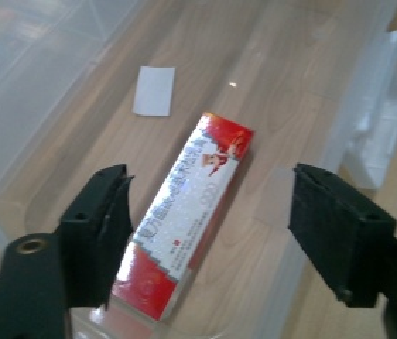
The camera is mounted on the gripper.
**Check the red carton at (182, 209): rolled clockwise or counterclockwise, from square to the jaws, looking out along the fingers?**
Clockwise.

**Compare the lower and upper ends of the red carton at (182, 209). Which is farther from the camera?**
The upper end.

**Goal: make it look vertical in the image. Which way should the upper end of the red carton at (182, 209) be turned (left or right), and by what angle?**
Turn it 27° left.

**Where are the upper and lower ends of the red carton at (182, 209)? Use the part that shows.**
(228, 119) and (133, 306)

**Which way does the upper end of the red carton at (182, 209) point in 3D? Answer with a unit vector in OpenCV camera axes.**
(0.43, -0.84, 0.33)

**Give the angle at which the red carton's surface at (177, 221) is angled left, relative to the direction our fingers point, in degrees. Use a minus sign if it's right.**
4

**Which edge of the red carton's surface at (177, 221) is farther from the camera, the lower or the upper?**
The upper edge.

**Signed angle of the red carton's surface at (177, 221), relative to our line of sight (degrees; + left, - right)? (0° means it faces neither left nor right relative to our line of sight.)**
4

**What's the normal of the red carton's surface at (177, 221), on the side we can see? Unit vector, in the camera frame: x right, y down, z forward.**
(0.00, -0.36, -0.93)

